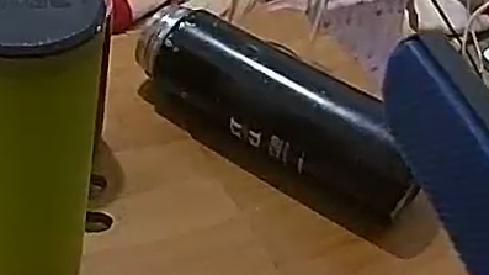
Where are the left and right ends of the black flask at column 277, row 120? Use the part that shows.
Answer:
column 144, row 30 and column 411, row 205
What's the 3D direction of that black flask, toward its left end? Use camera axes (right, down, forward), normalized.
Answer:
[-0.77, -0.55, 0.32]
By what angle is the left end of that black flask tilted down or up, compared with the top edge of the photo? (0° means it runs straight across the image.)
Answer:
33 degrees up
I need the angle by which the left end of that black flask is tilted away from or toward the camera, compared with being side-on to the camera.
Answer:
18 degrees away from the camera
